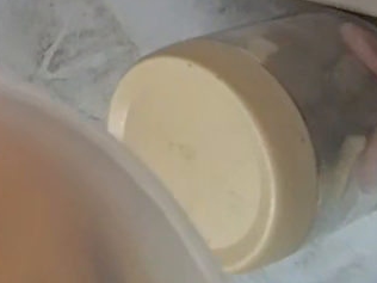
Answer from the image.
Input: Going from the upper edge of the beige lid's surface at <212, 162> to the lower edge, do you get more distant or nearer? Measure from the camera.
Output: More distant
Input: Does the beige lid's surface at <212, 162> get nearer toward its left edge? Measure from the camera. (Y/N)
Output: N
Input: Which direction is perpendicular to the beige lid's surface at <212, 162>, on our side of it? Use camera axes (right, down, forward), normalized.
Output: [-0.61, 0.28, -0.74]
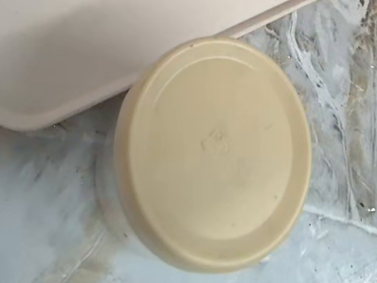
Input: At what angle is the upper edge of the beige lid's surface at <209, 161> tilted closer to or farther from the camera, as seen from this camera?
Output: Farther from the camera by 4 deg
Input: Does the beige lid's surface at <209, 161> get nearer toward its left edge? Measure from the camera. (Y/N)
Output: Y
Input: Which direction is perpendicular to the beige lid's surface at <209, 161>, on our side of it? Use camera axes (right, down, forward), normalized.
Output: [0.25, -0.09, -0.97]
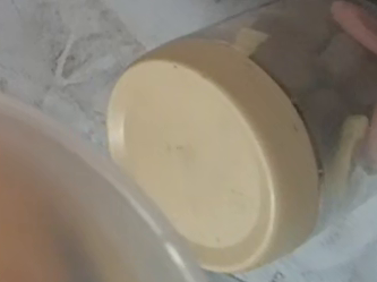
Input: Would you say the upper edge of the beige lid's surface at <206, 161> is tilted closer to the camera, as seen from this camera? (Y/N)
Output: Y
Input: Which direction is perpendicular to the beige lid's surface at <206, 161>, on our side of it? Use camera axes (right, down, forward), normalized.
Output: [-0.63, 0.37, -0.68]
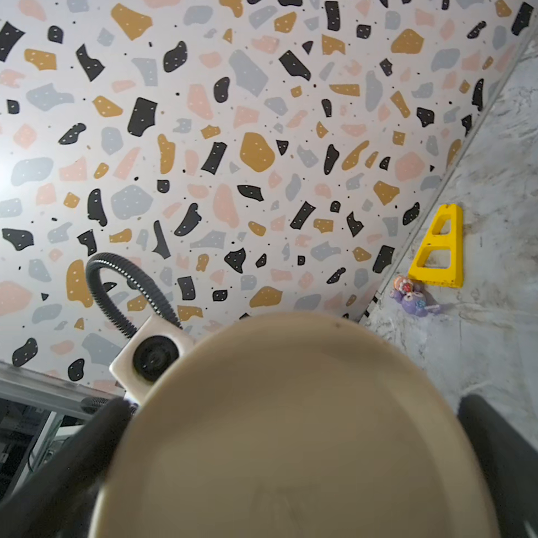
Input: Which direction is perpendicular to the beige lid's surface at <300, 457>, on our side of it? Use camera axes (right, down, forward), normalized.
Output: [-0.06, -0.24, -0.97]
